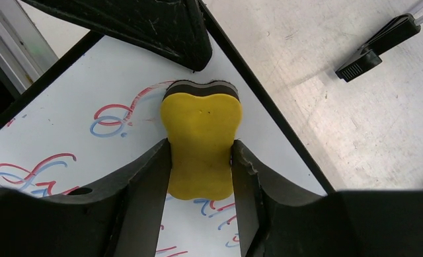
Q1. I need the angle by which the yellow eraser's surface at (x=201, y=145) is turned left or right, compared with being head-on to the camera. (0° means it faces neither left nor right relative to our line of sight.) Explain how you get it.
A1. Normal (right, down, forward): (0.00, 0.50, -0.86)
Result: 2 degrees left

